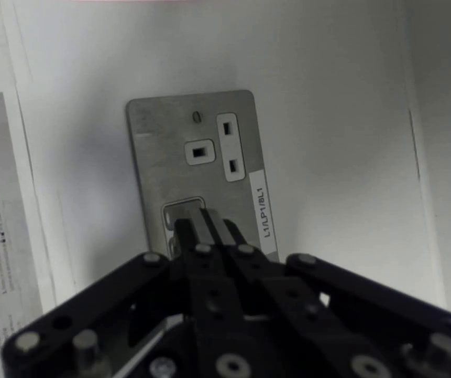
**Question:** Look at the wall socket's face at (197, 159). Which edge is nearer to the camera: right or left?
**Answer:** Left.

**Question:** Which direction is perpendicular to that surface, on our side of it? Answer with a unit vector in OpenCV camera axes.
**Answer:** (0.62, -0.03, -0.79)

